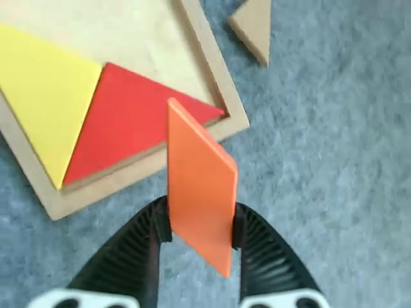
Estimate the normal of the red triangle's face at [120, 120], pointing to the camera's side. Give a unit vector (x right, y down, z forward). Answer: x=0.19, y=0.10, z=-0.98
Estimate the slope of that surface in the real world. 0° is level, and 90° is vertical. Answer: 1°
